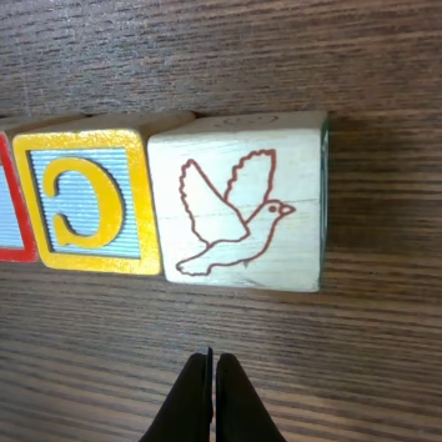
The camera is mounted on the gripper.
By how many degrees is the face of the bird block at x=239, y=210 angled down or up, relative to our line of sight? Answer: 19° down
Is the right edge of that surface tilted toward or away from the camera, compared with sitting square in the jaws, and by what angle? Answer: 17° toward the camera
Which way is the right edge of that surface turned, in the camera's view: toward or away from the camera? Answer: Toward the camera
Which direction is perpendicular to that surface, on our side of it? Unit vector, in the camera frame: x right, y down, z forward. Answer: (-0.28, 0.34, -0.90)
